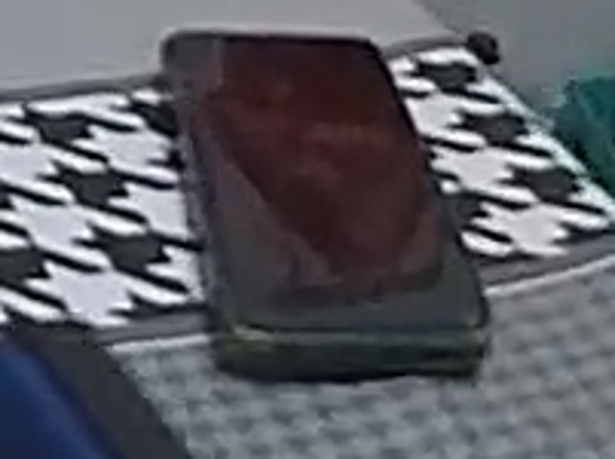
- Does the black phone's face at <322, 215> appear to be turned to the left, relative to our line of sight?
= Nope.
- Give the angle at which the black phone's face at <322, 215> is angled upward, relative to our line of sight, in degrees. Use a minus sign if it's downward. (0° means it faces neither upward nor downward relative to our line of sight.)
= 57
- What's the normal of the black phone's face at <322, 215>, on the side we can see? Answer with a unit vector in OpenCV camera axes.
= [0.17, -0.83, -0.54]
